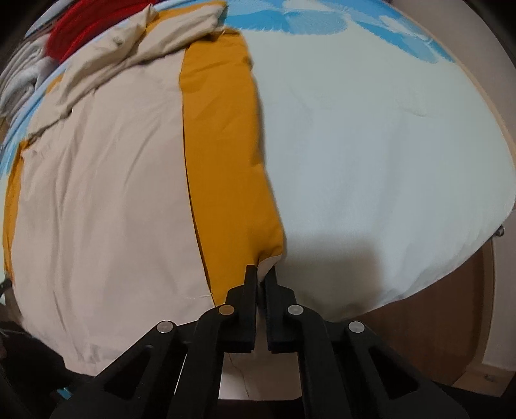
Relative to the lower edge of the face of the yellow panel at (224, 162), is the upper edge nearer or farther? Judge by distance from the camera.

farther

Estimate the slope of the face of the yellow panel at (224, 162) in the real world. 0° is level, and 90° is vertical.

5 degrees

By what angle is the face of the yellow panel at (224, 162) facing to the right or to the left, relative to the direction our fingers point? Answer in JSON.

{"direction": "left", "degrees": 8}

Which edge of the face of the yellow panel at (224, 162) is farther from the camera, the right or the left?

left

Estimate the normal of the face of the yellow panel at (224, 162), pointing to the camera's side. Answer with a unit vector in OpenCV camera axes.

x=-0.13, y=-0.21, z=-0.97

